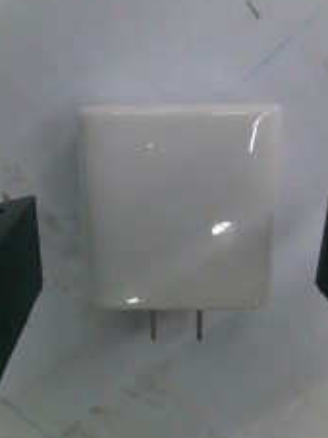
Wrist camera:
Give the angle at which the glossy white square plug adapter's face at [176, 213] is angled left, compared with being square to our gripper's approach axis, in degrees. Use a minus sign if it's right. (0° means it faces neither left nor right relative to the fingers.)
3
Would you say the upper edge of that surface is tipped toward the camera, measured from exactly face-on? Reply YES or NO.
YES
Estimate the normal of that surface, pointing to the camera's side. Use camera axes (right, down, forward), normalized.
x=-0.01, y=0.25, z=-0.97
